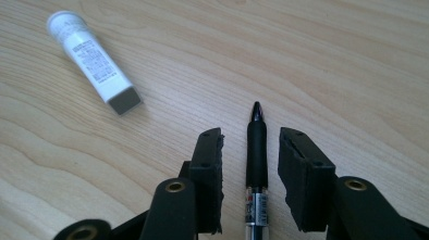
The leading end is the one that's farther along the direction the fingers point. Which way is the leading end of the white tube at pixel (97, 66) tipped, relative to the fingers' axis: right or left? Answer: Left.
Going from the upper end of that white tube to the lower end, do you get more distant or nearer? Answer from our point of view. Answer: Nearer.
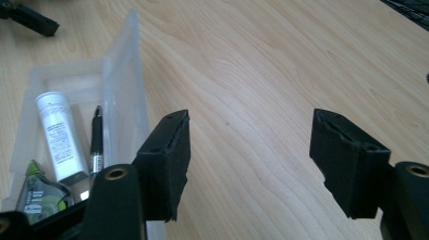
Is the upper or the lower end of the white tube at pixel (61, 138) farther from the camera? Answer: The upper end.
